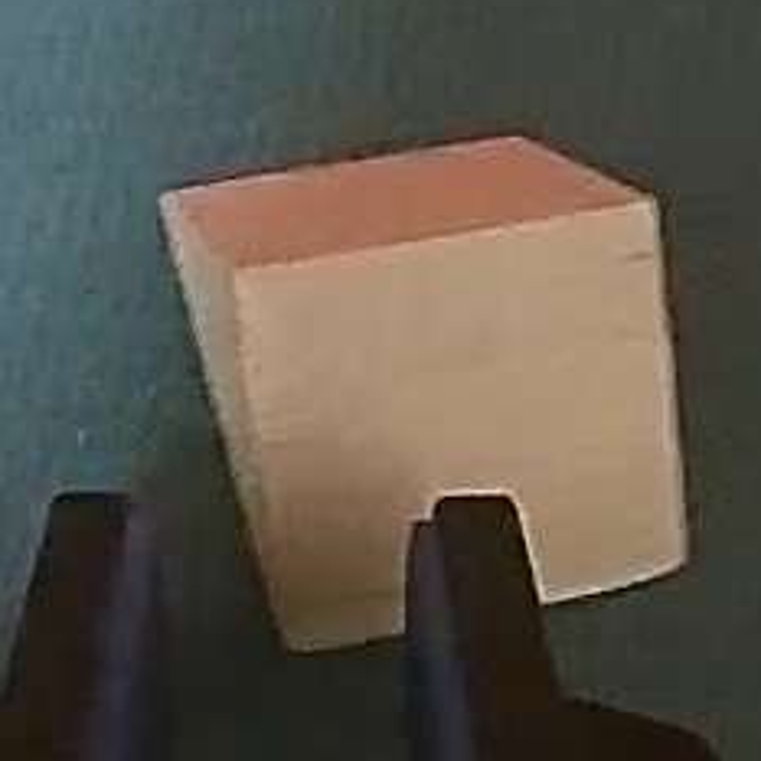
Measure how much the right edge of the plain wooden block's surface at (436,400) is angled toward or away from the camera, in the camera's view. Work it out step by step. Normal (right, down, forward): [0.25, 0.34, -0.91]
Result: 17 deg away
